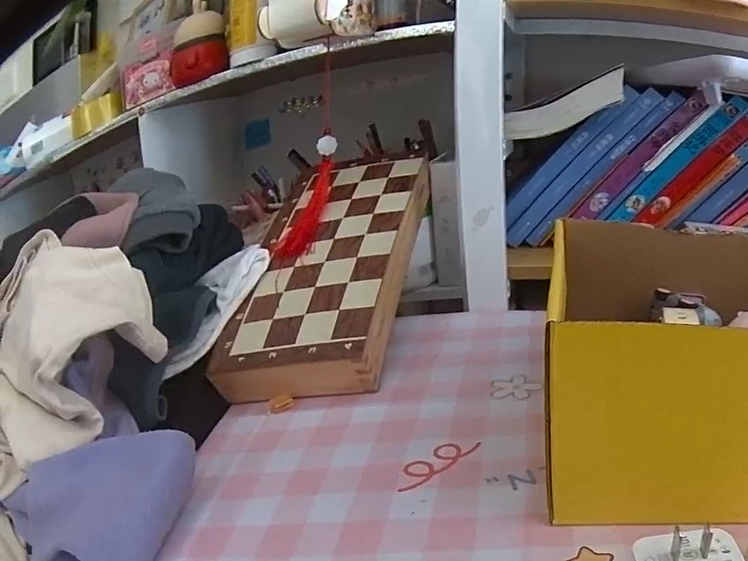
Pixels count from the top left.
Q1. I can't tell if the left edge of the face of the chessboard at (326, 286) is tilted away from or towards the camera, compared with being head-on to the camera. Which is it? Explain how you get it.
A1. Normal (right, down, forward): x=-0.26, y=-0.71, z=-0.65
Result: away

